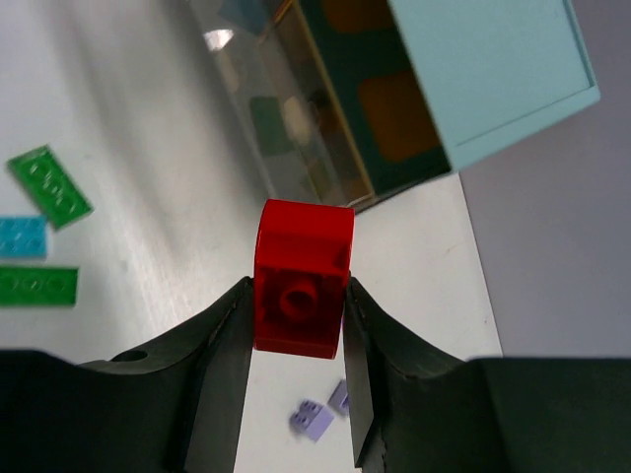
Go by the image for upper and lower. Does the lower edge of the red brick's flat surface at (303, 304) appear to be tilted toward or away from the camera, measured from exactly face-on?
Away.
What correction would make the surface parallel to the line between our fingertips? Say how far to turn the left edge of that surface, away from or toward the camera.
Turn it 4° toward the camera.
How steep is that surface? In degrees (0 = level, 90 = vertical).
44°.
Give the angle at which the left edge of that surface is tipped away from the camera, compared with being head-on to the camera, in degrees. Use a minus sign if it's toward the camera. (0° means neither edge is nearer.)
7
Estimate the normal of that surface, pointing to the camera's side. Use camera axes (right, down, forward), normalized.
(-0.08, 0.32, -0.95)
